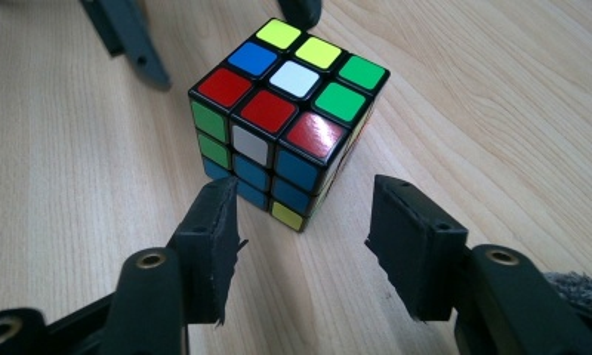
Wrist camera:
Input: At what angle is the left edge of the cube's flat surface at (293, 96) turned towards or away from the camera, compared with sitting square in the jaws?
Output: Towards the camera by 3°
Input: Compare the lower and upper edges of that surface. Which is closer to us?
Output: The lower edge
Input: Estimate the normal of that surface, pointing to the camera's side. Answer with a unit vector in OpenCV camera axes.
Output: (0.11, -0.48, -0.87)
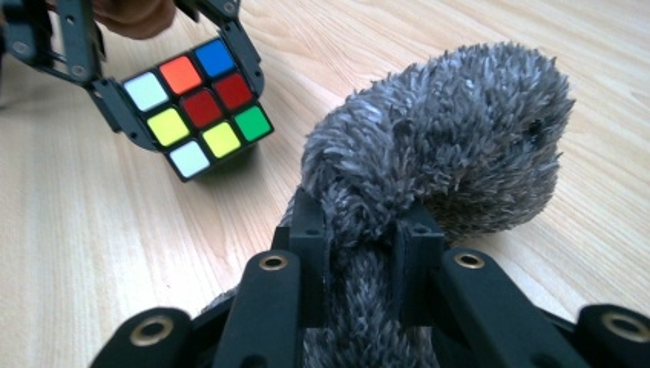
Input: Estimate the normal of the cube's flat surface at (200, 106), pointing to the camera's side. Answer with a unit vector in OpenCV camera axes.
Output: (0.33, 0.10, -0.94)
